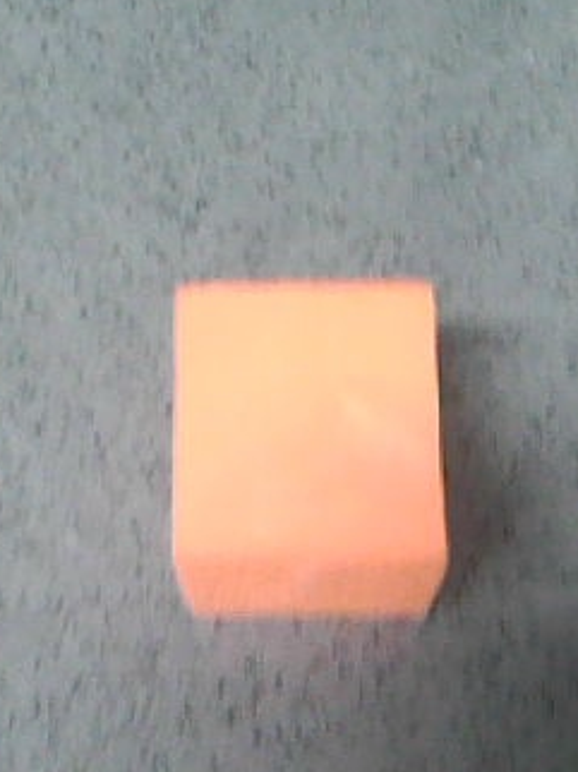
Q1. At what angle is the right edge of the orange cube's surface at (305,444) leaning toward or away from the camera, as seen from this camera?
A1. Away by 1°.

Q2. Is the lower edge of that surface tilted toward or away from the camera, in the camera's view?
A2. Toward.

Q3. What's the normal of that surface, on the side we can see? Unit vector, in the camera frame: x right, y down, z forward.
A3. [0.00, -0.38, -0.92]

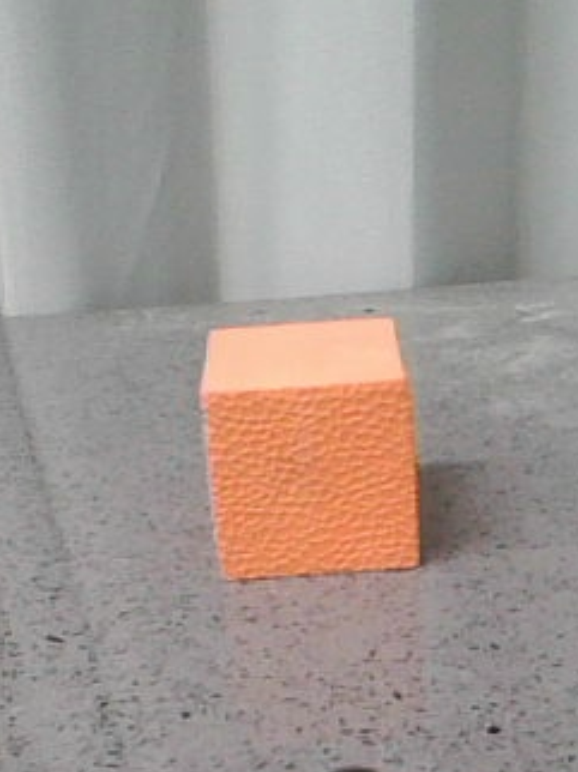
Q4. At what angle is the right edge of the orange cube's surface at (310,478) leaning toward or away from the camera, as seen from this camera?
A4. 0°.

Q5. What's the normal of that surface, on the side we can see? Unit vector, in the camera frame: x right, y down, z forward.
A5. [-0.01, 0.34, -0.94]

